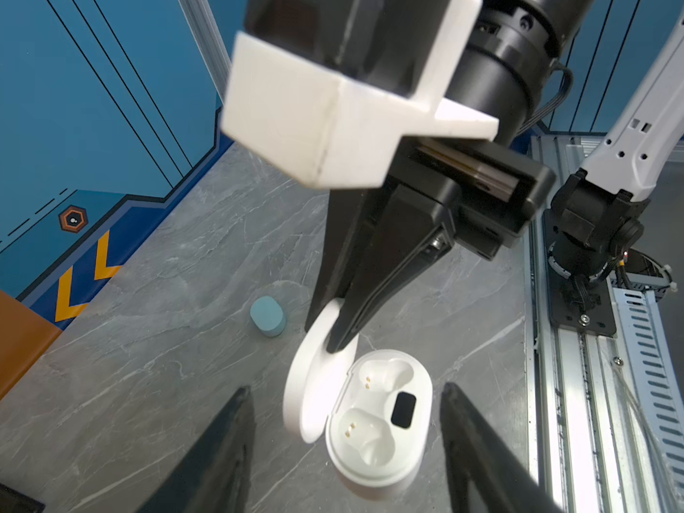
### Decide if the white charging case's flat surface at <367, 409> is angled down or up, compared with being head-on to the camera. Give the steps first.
Normal (right, down, forward): (-0.08, -0.80, -0.59)
Result: Up.

